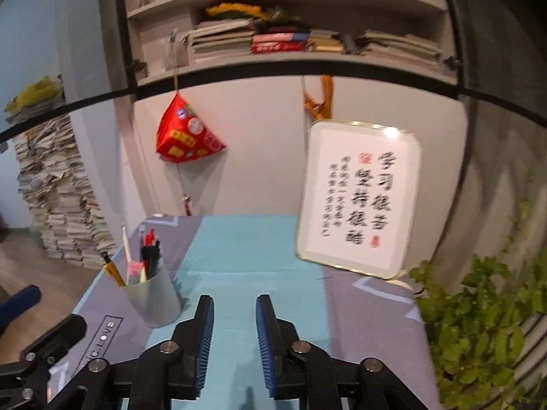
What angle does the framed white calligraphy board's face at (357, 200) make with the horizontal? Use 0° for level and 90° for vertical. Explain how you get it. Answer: Normal (right, down, forward): (-0.35, 0.04, -0.94)
Up: (-0.04, -0.88, -0.48)
Result: 65°
